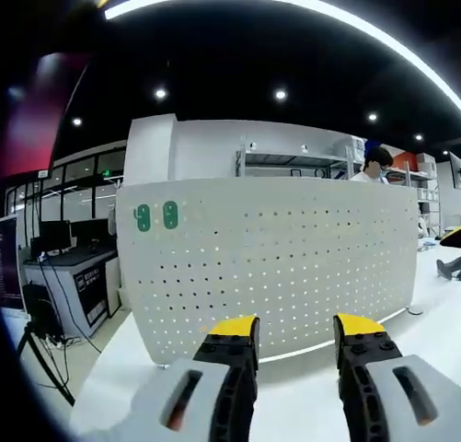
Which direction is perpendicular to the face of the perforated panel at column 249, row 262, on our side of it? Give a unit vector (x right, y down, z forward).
[0.04, 0.02, -1.00]
